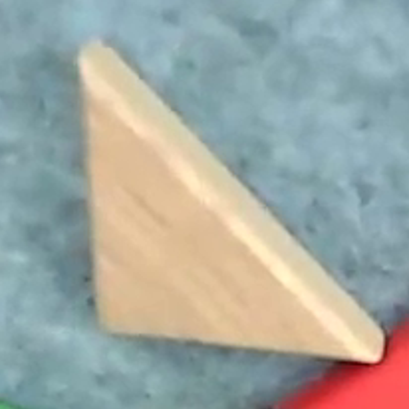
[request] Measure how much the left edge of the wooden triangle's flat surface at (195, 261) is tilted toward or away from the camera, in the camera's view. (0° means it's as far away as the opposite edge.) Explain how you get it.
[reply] Normal (right, down, forward): [-0.21, 0.40, -0.89]
Result: away by 14°
